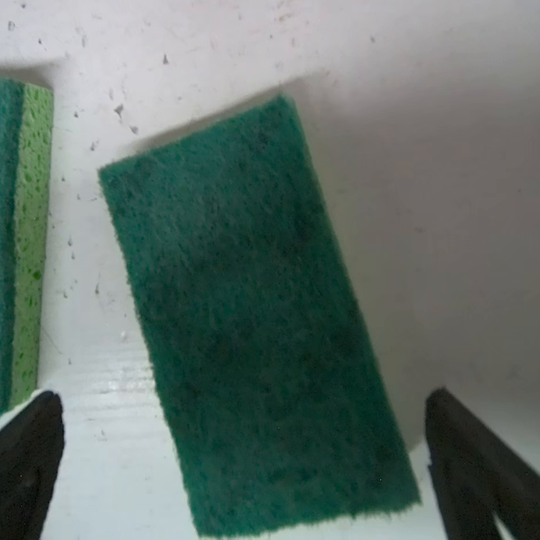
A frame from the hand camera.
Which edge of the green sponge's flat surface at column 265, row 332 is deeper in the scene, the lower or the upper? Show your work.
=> Normal (right, down, forward): [-0.16, 0.14, -0.98]
Result: Lower.
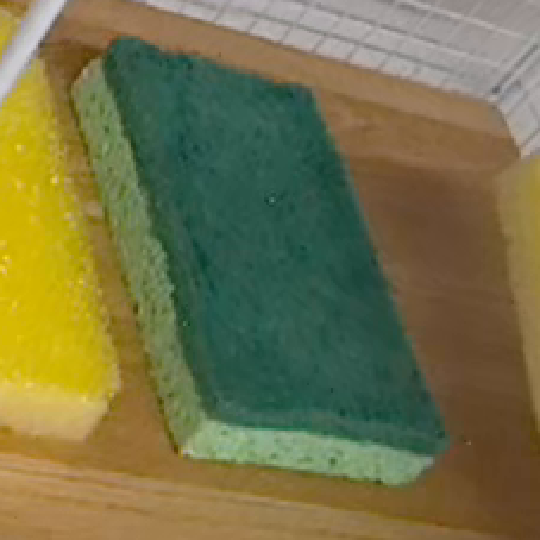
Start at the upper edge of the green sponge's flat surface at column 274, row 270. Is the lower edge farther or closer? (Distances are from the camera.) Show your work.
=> Normal (right, down, forward): [0.55, -0.61, -0.57]
Result: Closer.
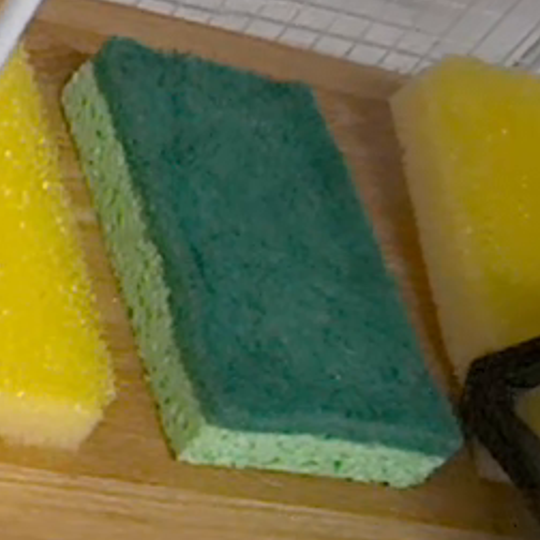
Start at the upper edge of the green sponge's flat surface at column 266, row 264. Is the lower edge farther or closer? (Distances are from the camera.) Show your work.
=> Normal (right, down, forward): [0.54, -0.62, -0.56]
Result: Closer.
